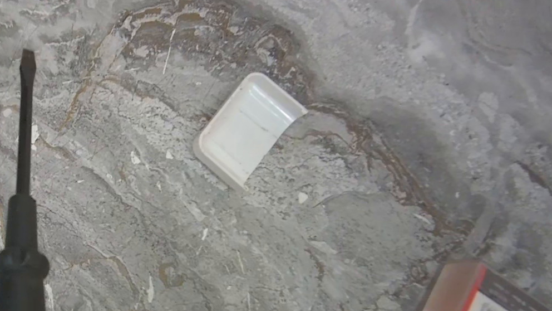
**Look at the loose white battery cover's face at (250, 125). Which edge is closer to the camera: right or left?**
left

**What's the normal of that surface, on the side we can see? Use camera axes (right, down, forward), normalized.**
(0.55, -0.07, -0.83)

